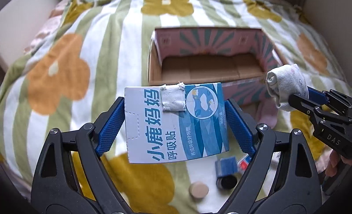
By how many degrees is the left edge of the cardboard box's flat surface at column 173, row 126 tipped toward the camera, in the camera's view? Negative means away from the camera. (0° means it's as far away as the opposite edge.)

6

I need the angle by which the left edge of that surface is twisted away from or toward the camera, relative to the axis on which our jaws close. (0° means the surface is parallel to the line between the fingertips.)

6 degrees toward the camera.

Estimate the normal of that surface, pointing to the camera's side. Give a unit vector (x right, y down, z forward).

[0.12, -0.12, -0.98]

